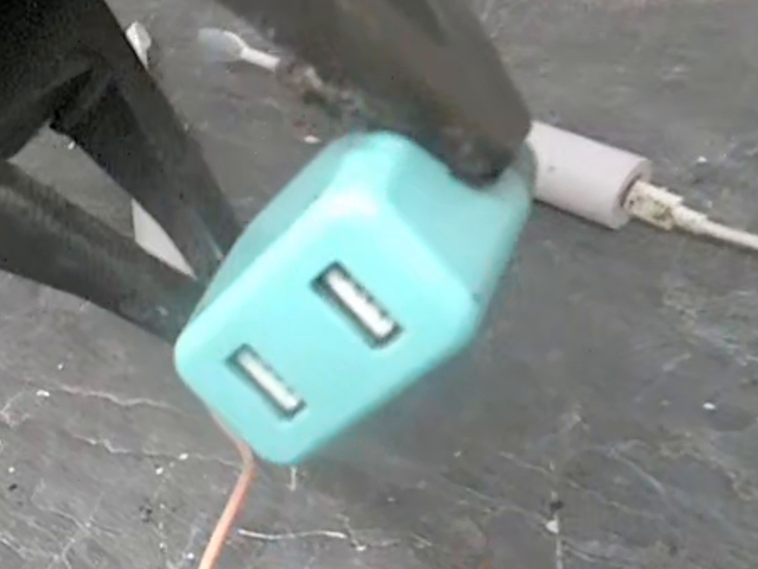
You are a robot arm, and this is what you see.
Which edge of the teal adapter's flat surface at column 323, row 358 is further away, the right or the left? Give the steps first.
Normal (right, down, forward): (-0.25, 0.47, -0.85)
Result: left

